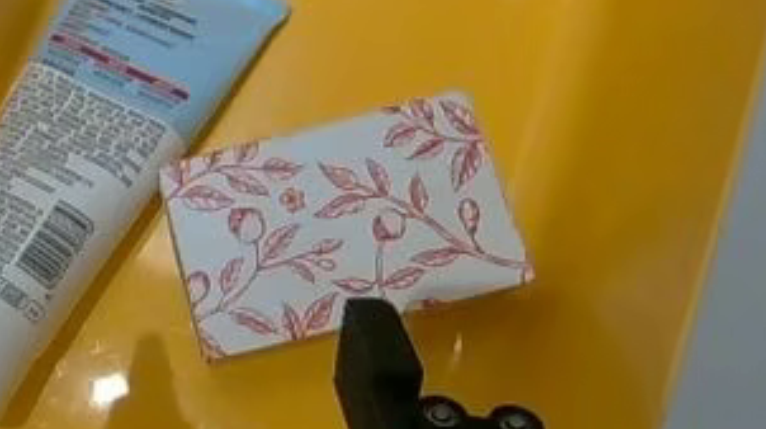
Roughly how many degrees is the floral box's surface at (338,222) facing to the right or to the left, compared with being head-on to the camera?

right by 7°

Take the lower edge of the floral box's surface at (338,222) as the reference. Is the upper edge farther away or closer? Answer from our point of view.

farther away

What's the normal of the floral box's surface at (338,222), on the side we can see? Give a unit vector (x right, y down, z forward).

(0.17, -0.18, -0.97)

